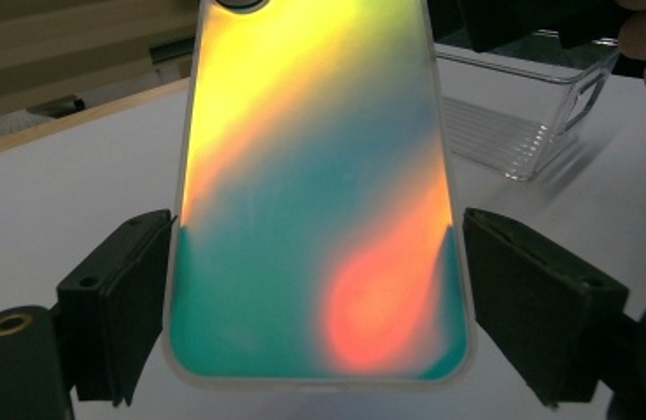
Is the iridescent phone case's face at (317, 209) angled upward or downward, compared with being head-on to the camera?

up

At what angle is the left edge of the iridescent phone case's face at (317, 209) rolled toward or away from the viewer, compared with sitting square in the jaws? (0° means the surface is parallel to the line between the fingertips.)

away by 2°

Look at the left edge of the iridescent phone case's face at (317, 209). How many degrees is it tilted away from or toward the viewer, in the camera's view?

toward by 5°

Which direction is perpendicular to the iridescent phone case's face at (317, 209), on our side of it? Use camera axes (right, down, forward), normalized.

[0.09, -0.29, -0.95]

